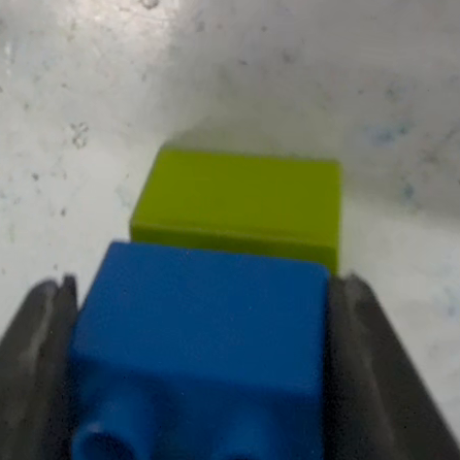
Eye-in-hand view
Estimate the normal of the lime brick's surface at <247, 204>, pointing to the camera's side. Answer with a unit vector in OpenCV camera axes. x=-0.01, y=-0.74, z=-0.67
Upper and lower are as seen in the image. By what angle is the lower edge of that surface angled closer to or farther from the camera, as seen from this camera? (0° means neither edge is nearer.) 49° closer to the camera
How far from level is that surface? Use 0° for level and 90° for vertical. 87°
